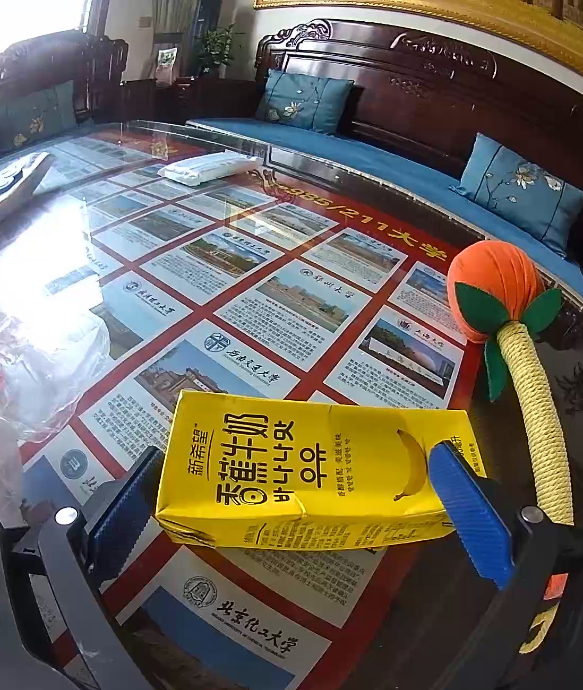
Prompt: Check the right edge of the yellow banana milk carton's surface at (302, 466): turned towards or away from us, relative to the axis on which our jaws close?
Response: away

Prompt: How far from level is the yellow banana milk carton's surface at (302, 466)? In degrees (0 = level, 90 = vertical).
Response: 1 degree

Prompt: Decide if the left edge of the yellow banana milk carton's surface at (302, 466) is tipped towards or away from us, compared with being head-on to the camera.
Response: towards

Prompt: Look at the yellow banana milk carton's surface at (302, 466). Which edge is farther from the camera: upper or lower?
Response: upper

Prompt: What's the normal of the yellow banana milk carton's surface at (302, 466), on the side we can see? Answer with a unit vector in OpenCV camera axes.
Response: x=0.16, y=-0.67, z=-0.72

